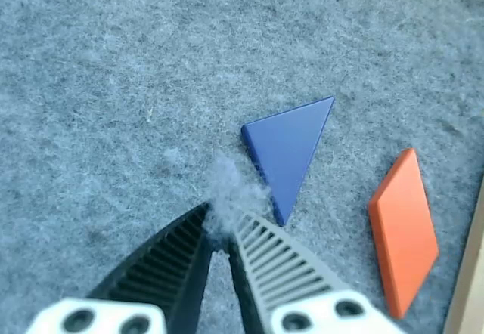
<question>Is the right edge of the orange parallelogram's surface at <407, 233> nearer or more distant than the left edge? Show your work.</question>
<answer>Normal (right, down, forward): x=0.17, y=-0.18, z=-0.97
Result: More distant</answer>
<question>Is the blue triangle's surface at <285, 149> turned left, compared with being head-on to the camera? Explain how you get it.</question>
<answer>Normal (right, down, forward): x=0.15, y=-0.17, z=-0.97
Result: No</answer>
